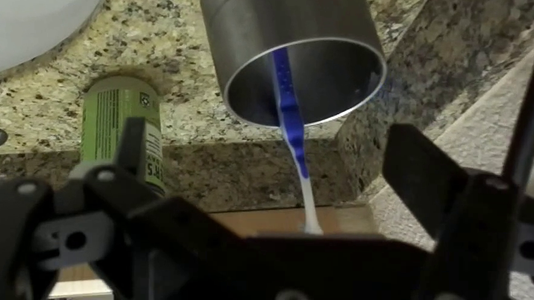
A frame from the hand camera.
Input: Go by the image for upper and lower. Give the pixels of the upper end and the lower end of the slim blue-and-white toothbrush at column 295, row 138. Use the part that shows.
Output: column 275, row 49 and column 315, row 233
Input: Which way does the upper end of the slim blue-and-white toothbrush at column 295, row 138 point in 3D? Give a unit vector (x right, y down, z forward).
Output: [-0.19, -0.98, 0.03]
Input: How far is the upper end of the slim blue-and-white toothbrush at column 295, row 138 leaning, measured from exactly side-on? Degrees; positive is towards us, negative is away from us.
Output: -3
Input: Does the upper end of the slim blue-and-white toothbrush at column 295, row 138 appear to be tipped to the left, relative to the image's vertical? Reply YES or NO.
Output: YES
